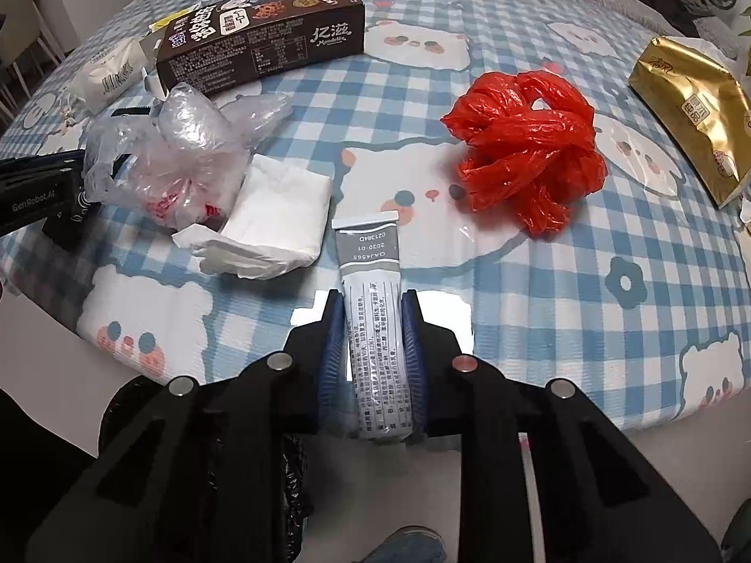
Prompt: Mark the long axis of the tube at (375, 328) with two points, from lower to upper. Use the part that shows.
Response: (390, 440) and (361, 214)

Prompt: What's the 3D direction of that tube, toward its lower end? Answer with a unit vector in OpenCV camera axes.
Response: (0.12, 0.95, -0.30)

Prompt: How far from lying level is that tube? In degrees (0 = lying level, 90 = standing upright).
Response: 2°.

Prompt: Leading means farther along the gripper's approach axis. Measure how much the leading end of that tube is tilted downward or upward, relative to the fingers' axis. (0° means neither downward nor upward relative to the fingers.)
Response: 47° upward.

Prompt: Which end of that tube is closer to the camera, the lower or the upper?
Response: The lower end.

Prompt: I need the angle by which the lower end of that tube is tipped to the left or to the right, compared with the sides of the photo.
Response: 7° to the right.

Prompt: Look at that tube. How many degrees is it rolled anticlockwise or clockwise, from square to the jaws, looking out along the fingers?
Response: 9° anticlockwise.

